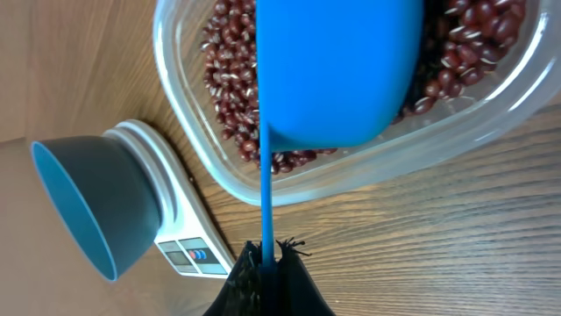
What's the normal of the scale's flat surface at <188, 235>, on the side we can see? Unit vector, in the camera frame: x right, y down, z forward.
[-0.55, 0.45, -0.70]

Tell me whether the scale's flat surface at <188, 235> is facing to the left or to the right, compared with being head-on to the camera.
Left

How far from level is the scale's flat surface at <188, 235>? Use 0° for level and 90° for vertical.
6°

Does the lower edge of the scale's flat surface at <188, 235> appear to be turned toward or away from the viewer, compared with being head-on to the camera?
Away

